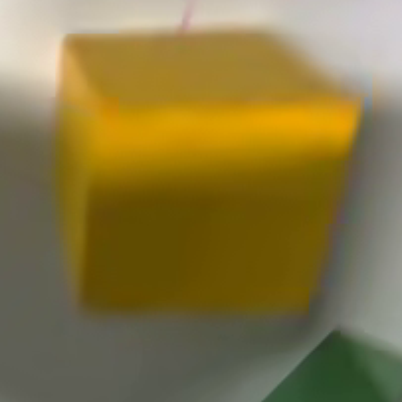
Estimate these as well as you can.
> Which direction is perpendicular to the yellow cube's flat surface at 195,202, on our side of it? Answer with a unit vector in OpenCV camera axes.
(0.26, 0.47, -0.84)
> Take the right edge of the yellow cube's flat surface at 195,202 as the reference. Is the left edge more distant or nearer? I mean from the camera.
nearer
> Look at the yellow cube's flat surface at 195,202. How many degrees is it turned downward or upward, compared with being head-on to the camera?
down by 30 degrees
